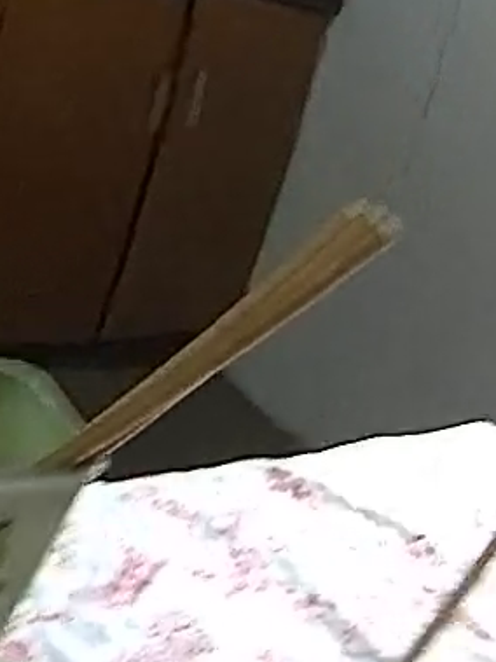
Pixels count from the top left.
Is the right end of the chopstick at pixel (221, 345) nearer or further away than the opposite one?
nearer

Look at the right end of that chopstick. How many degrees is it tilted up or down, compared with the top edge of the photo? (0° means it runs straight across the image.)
38 degrees up

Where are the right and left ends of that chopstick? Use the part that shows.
(387, 205) and (45, 475)

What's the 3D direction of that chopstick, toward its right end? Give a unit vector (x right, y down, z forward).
x=0.76, y=-0.56, z=-0.31

